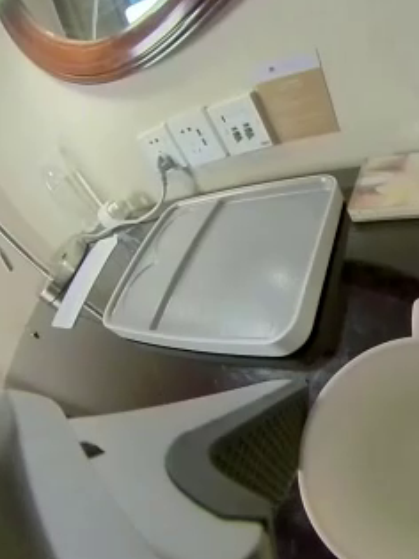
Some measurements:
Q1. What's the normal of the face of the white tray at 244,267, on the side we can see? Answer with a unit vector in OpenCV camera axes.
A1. x=-0.61, y=-0.54, z=-0.57

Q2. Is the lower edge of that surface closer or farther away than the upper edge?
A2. closer

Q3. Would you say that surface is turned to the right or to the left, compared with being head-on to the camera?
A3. to the left

